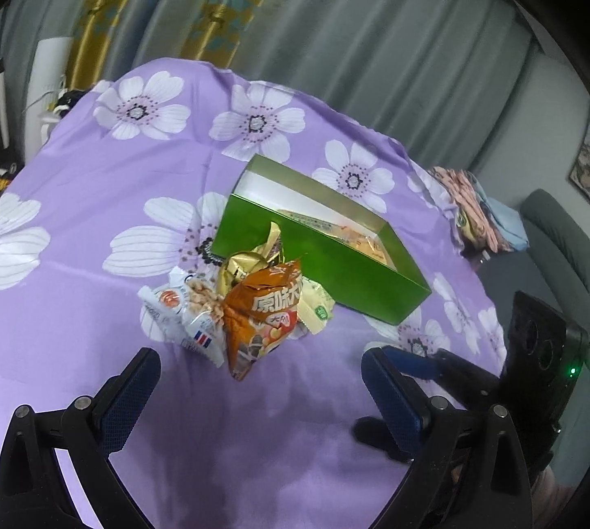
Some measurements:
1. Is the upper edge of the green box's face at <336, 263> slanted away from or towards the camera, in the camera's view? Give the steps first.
Normal (right, down, forward): (0.00, 0.61, -0.79)
Result: Towards the camera
